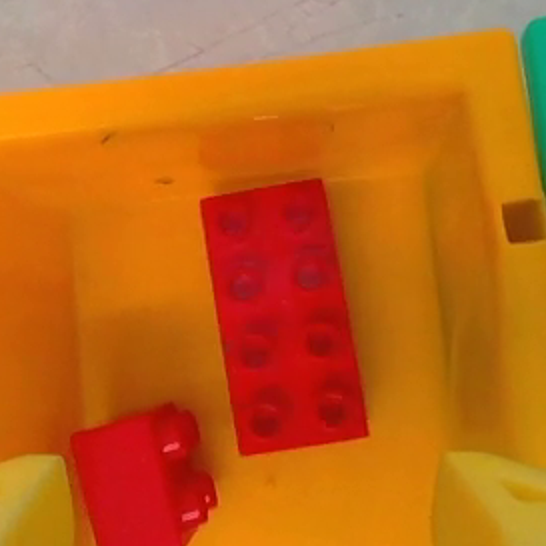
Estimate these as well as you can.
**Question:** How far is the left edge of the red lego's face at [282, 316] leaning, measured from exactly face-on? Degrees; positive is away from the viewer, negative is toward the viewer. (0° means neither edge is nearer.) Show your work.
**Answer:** Normal (right, down, forward): x=-0.09, y=-0.03, z=-1.00
Result: 4

